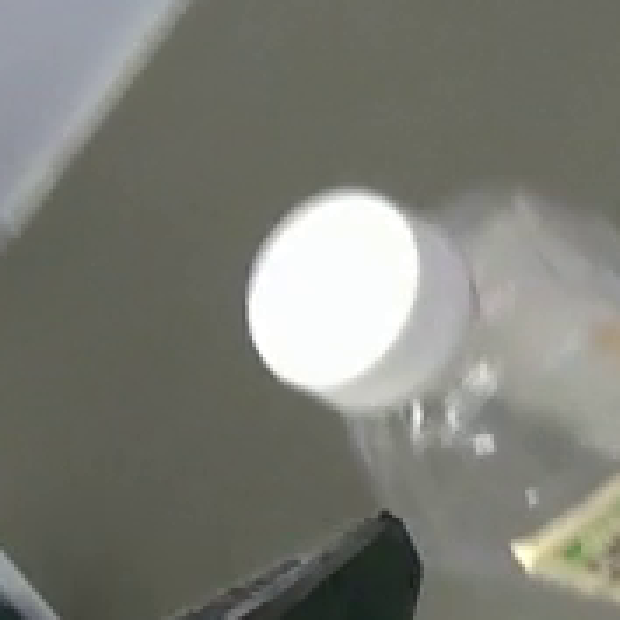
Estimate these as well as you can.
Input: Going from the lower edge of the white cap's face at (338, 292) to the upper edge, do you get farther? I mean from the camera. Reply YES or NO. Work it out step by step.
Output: Normal (right, down, forward): (-0.60, -0.29, -0.75)
Result: YES
